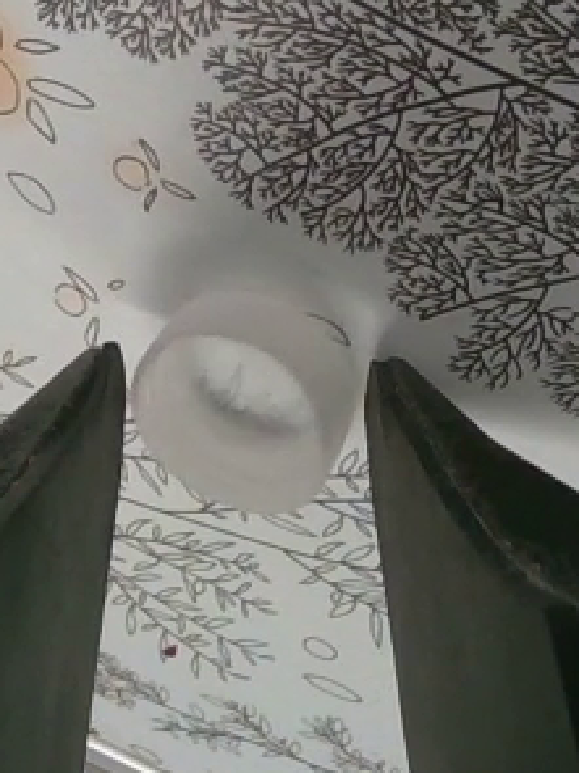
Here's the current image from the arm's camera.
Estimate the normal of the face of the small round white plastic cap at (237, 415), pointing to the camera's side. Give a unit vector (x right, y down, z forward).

x=-0.21, y=0.44, z=-0.87

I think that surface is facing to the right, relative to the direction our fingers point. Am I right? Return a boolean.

false

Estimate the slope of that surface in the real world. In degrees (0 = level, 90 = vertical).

16°

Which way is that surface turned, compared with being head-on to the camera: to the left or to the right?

to the left

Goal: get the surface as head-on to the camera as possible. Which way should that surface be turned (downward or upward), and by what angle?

turn it 28° upward

